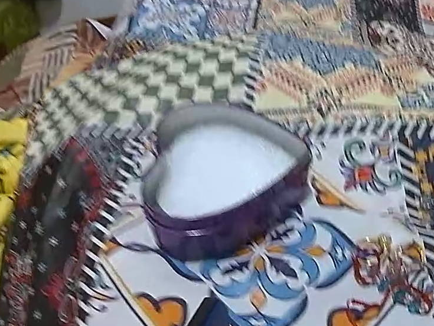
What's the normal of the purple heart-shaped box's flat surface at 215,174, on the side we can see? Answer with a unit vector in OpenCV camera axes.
[-0.10, -0.71, -0.70]
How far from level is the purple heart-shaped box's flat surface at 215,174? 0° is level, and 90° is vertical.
4°
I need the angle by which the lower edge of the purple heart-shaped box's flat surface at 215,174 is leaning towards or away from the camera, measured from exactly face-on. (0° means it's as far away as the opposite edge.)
towards by 43°
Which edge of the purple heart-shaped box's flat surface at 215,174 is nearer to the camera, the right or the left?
right
